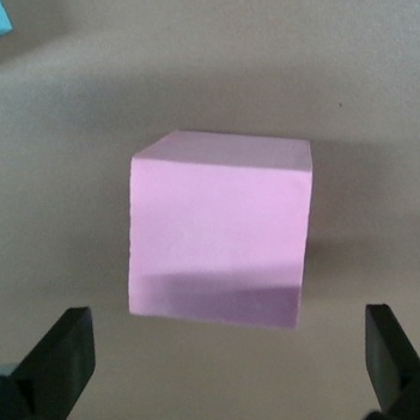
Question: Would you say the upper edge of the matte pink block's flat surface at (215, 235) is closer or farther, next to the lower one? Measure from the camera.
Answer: Closer

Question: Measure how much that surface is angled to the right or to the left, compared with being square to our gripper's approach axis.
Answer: Left by 6 degrees

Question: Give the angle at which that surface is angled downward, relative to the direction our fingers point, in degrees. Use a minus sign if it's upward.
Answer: 3

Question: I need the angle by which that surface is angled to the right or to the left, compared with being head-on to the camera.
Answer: Left by 12 degrees

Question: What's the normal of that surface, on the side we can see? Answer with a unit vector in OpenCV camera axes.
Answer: x=-0.21, y=0.30, z=-0.93

